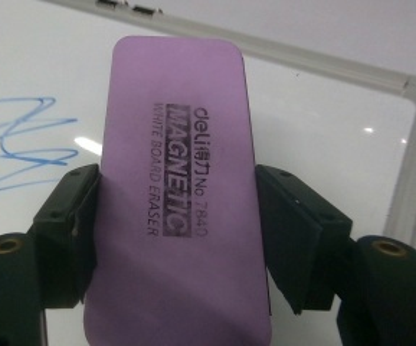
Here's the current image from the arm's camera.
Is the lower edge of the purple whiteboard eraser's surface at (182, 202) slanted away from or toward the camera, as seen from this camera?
Toward
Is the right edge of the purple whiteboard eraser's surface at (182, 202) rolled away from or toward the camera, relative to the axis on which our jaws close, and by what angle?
Toward by 2 degrees
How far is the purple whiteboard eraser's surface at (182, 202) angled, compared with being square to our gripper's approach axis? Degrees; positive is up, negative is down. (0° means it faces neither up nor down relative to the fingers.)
39
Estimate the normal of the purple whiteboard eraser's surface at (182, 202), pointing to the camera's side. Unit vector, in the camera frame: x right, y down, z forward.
(0.15, -0.36, -0.92)
